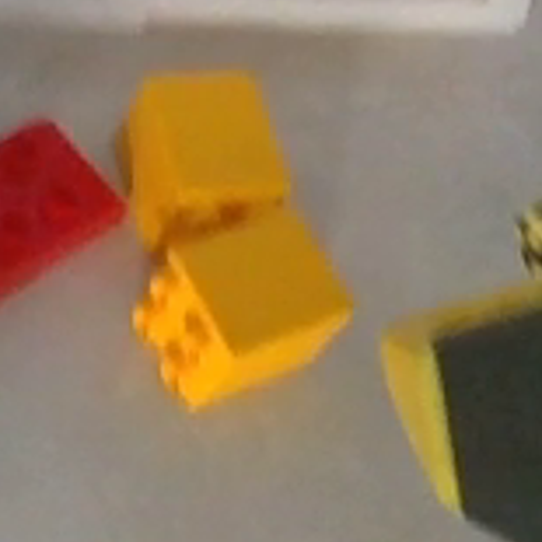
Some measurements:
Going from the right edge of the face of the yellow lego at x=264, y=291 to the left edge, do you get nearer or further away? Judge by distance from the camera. nearer
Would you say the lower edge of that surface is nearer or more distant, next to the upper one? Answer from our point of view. nearer
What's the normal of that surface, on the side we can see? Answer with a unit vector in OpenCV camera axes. x=0.36, y=-0.46, z=-0.81
